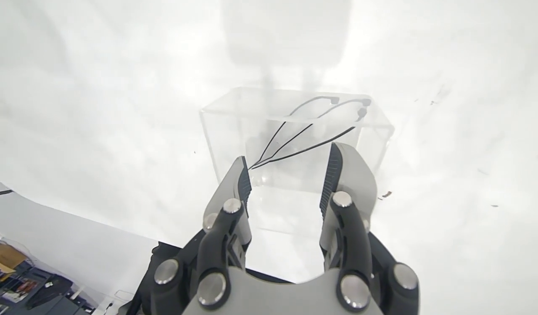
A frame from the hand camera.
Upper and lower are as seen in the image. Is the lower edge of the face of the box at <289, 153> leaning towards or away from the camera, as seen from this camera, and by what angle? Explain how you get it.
Normal (right, down, forward): x=-0.25, y=0.56, z=-0.79
Result: away from the camera by 33 degrees

